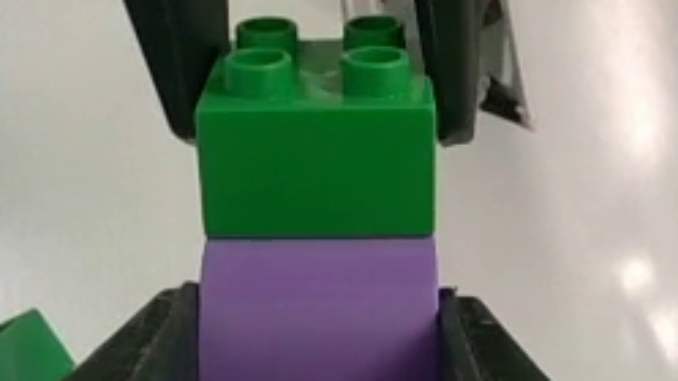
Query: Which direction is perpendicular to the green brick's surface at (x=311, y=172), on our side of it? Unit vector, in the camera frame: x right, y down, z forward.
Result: [-0.05, 0.38, -0.92]
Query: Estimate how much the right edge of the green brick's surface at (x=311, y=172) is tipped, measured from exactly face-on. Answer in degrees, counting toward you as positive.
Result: 4
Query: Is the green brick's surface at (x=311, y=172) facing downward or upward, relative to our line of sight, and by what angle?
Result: 22° down
